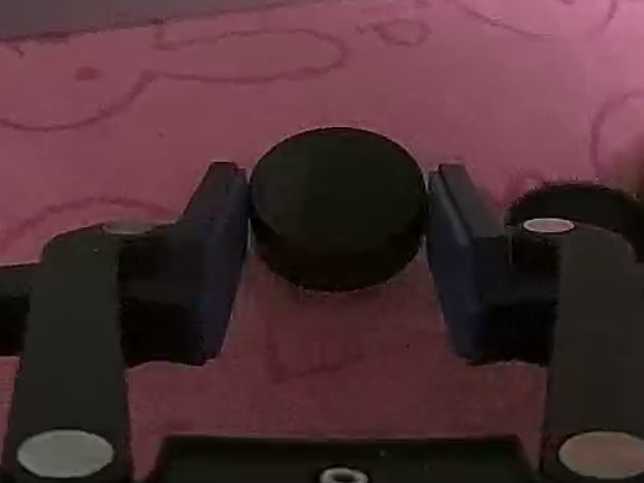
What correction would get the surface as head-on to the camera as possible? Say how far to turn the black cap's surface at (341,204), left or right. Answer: Turn it 4 deg left.
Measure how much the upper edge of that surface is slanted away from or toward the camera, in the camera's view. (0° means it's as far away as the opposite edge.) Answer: 43 deg away.
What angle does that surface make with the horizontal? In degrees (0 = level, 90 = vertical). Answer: 2 deg.
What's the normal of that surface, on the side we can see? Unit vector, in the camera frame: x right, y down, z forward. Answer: (0.04, -0.65, -0.76)
